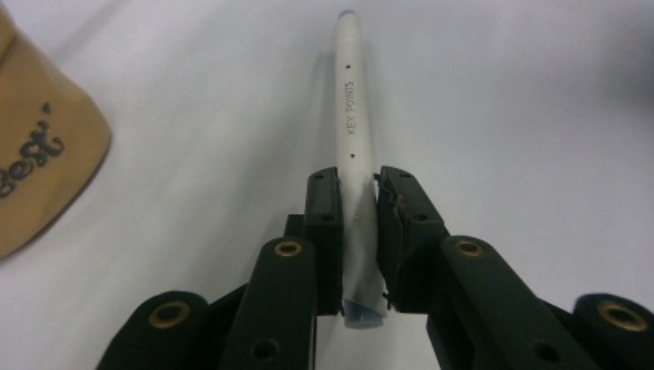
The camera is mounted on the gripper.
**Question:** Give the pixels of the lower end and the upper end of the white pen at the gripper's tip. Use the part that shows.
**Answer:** (367, 329) and (346, 9)

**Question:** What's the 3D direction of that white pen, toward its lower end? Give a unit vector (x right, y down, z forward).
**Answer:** (0.01, 0.86, -0.51)

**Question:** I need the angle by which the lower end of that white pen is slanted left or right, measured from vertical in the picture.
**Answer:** 4° right

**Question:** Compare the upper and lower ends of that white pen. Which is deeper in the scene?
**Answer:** upper

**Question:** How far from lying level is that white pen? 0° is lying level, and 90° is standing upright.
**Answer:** 4°

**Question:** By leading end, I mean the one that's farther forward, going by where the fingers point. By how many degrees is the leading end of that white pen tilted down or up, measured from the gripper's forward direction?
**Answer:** 42° up

